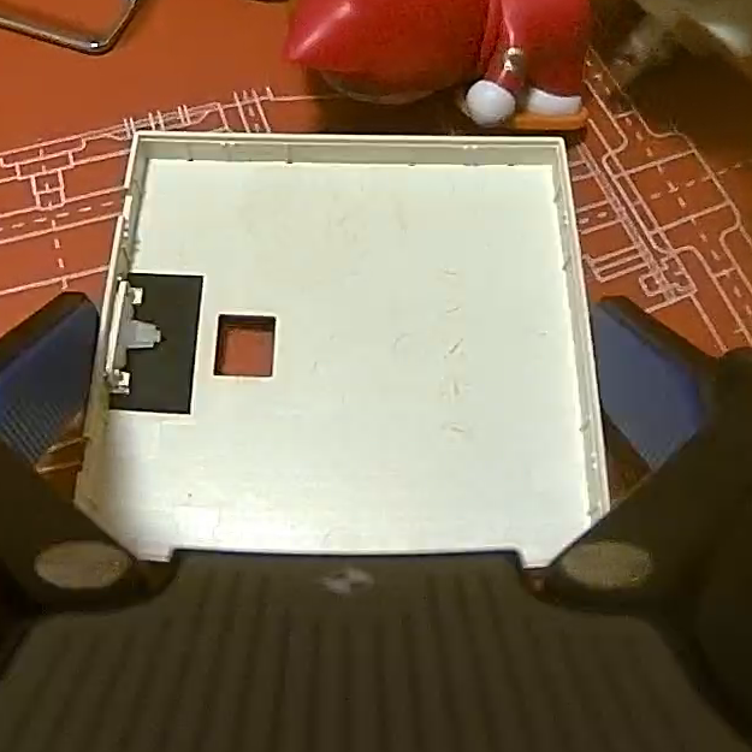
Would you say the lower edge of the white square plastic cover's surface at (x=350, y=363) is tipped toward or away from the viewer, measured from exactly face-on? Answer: Toward
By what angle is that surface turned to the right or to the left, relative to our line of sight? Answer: 0 degrees
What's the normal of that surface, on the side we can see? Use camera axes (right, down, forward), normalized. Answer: x=0.02, y=-0.33, z=-0.94
